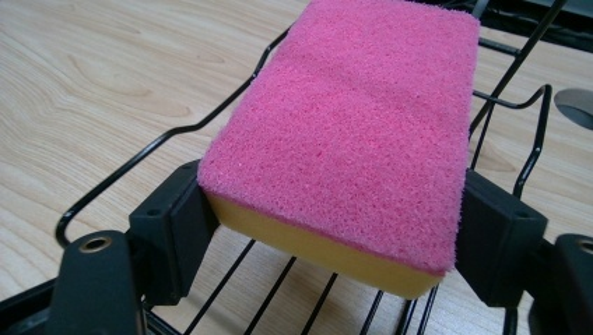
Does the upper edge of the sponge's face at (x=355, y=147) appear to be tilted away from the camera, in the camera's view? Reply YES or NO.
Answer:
YES
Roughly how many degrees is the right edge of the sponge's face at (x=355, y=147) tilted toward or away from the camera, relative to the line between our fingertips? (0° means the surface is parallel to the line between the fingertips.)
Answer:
2° toward the camera
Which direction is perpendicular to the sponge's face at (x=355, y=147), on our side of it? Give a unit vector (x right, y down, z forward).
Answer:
(-0.03, -0.49, -0.87)
